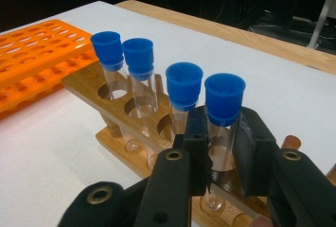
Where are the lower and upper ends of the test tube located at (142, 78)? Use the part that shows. (148, 116) and (136, 38)
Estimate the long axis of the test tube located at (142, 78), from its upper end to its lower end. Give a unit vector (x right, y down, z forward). [0.04, 0.71, 0.70]
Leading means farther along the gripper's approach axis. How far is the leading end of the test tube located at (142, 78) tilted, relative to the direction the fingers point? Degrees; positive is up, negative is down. -64
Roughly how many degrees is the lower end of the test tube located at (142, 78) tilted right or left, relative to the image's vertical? 9 deg right
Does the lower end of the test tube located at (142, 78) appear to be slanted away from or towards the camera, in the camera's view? Away
